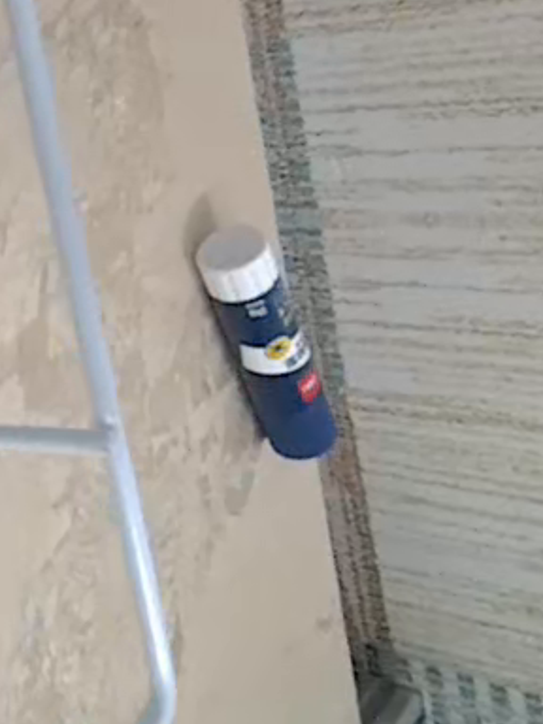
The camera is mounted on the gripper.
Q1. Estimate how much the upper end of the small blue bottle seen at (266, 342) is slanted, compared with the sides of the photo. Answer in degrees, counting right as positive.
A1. -21

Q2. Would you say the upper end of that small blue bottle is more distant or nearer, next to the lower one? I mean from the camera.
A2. nearer

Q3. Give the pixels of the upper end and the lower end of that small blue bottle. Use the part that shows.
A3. (223, 228) and (311, 460)

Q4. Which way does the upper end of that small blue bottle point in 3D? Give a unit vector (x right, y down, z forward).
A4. [-0.24, -0.71, -0.66]

